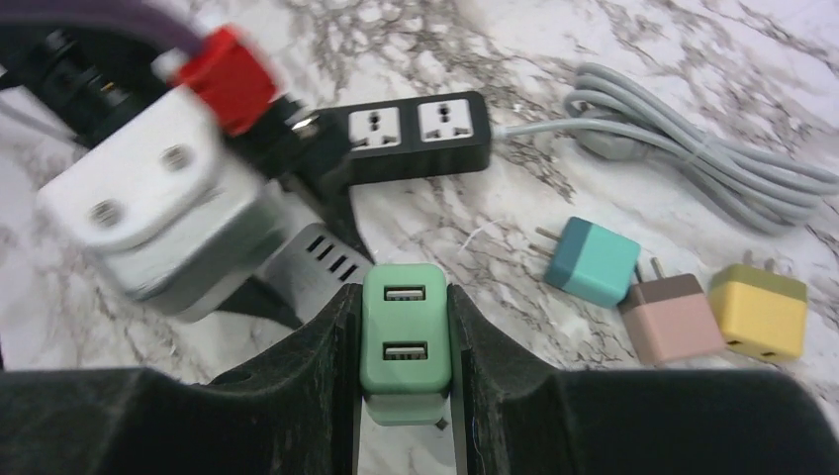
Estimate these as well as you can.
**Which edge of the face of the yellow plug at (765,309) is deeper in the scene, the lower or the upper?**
The upper edge.

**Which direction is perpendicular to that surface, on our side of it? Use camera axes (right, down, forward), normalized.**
x=-0.09, y=-0.40, z=-0.91

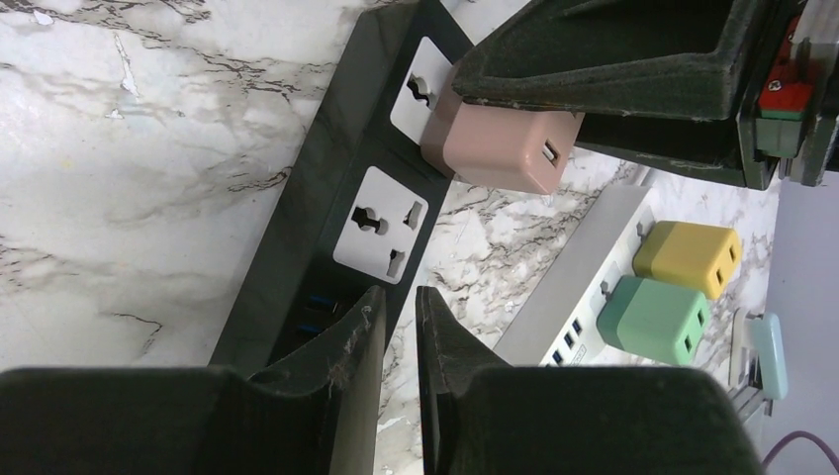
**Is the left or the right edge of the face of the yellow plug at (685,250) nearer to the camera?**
The right edge.

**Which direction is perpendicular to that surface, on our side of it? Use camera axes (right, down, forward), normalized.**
x=-0.56, y=-0.66, z=-0.49

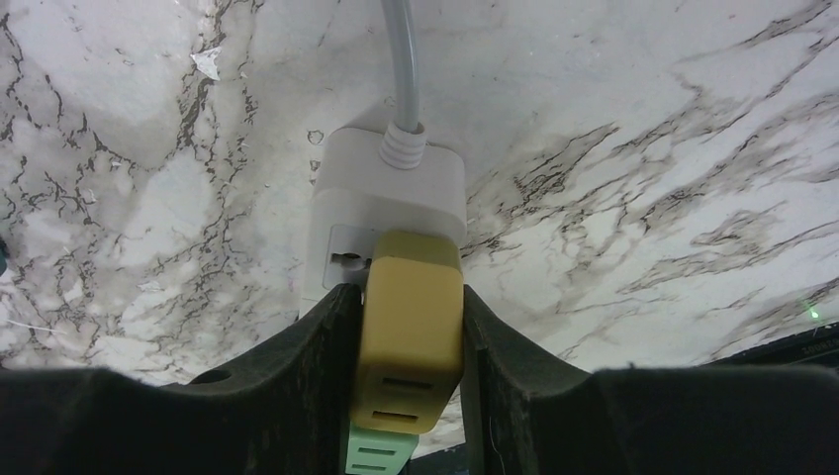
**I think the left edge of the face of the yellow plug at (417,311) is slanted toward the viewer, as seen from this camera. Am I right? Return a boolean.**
True

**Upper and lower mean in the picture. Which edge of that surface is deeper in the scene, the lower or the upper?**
The upper edge.

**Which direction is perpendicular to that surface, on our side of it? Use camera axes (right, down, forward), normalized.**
x=0.16, y=-0.56, z=-0.81

